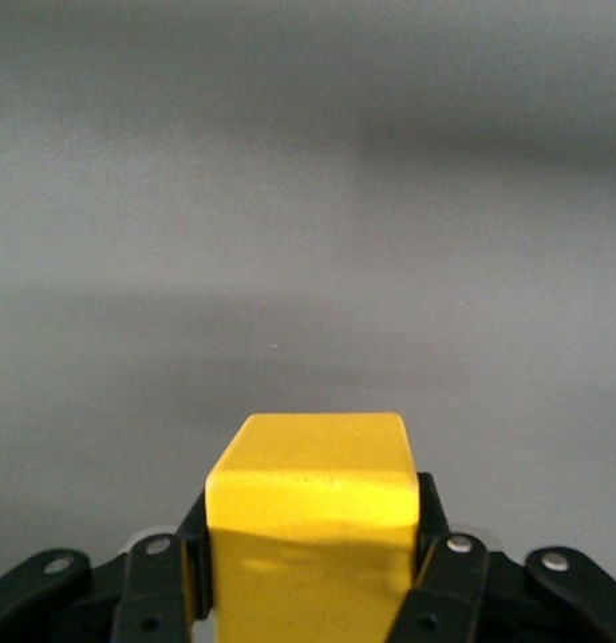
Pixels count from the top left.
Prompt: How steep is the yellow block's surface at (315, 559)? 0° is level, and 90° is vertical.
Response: 3°

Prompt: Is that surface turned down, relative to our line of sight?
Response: Yes

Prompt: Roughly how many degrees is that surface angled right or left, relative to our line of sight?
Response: Left by 6°

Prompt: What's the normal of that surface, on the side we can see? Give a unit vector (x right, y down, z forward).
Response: x=-0.10, y=0.14, z=-0.98

